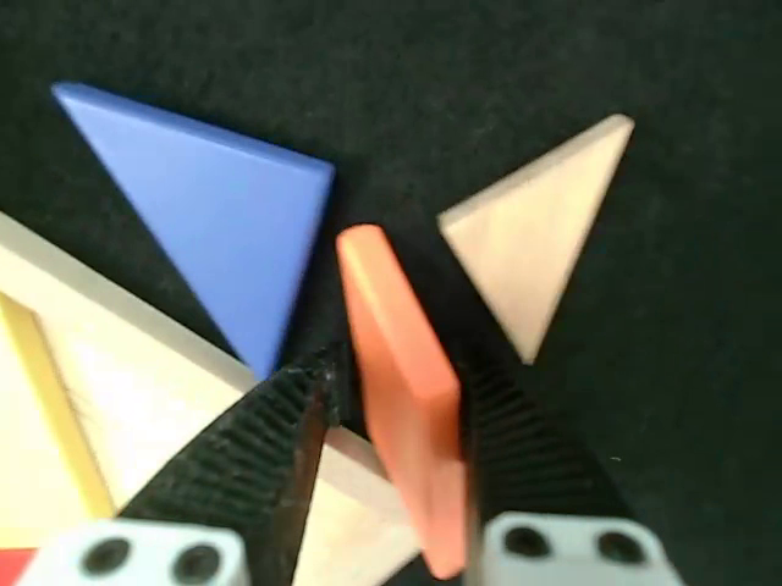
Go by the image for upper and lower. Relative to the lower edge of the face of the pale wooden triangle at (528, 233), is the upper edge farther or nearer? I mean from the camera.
Nearer.
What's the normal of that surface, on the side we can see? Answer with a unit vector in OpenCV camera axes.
(0.01, 0.41, -0.91)
